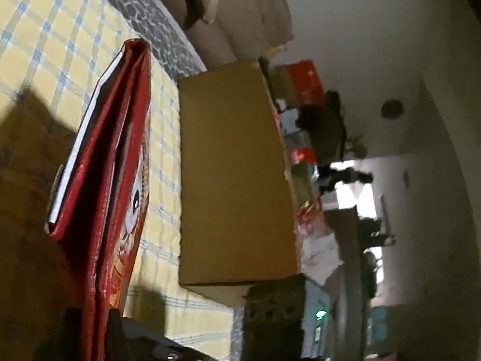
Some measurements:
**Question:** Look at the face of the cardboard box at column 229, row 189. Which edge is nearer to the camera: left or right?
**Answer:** The right edge

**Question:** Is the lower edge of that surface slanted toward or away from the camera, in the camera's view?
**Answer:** Toward the camera

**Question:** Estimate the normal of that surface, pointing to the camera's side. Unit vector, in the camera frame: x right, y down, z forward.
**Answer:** (-0.27, -0.46, -0.85)

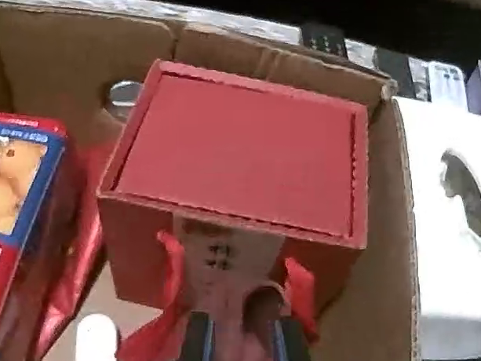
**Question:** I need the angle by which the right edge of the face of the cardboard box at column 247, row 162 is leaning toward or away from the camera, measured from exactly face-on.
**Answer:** 10 deg away from the camera

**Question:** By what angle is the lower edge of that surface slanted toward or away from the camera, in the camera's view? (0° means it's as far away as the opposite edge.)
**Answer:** 38 deg toward the camera

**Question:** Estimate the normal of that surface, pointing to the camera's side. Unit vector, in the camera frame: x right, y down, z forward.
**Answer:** (0.13, -0.58, -0.80)

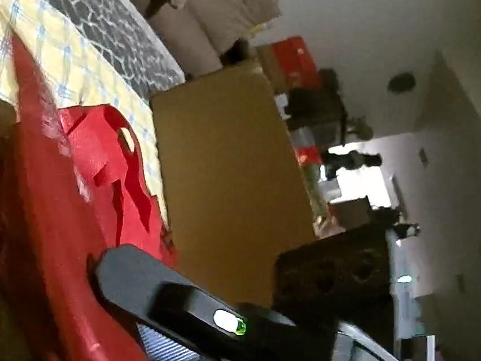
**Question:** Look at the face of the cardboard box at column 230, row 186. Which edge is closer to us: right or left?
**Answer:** The right edge

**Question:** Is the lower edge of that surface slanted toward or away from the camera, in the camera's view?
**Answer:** Toward the camera

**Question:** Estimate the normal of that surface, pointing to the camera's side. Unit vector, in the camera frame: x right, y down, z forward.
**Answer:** (-0.27, -0.42, -0.87)

